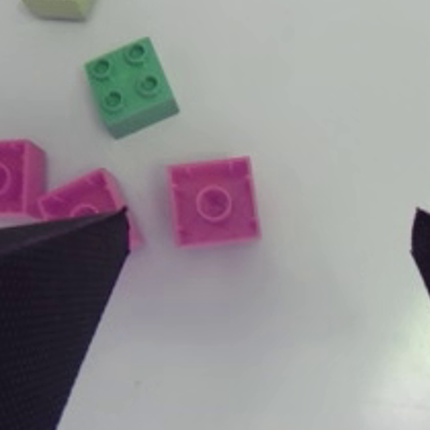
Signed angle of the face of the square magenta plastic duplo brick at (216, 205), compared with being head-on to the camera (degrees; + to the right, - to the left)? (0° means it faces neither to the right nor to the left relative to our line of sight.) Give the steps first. Normal (right, down, forward): x=-0.12, y=-0.15, z=-0.98
Result: -7
